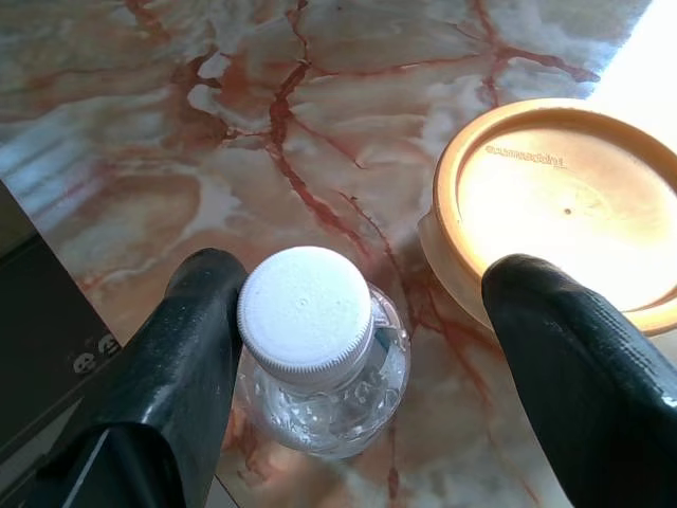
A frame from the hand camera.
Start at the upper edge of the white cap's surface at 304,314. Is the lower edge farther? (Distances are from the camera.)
no
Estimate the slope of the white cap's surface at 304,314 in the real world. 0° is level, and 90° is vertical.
4 degrees
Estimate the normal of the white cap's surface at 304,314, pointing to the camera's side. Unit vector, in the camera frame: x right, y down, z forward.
(0.00, -0.48, -0.88)
